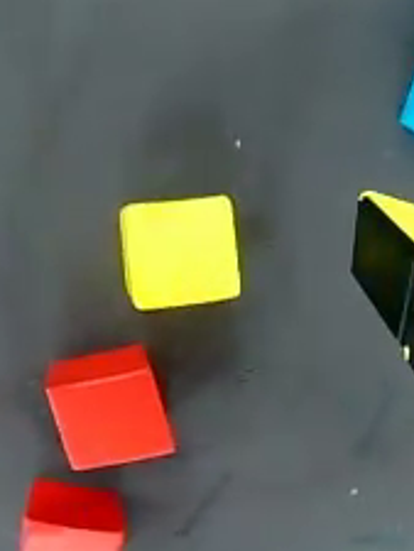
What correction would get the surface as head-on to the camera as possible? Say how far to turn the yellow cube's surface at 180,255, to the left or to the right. Turn it 10 degrees to the left
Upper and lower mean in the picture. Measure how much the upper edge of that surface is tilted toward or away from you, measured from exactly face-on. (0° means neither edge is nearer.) 4 degrees toward me
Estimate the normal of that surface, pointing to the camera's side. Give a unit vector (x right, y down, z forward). [0.22, 0.11, -0.97]
